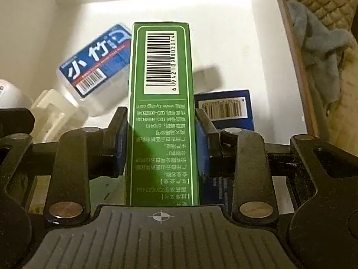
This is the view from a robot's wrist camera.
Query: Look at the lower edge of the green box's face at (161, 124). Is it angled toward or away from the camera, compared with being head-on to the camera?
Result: Toward the camera
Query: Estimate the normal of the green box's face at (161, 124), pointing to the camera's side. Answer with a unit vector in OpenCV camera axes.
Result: x=0.02, y=-0.37, z=-0.93
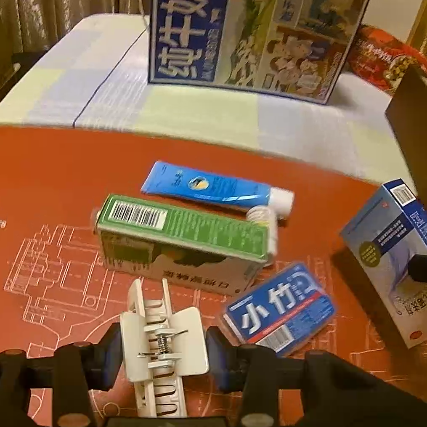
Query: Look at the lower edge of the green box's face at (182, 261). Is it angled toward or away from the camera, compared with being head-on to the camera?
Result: Away from the camera
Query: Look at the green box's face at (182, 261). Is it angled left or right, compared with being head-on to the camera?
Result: Left
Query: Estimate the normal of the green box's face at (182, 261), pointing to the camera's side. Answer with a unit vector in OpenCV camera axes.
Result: x=-0.12, y=0.72, z=-0.68
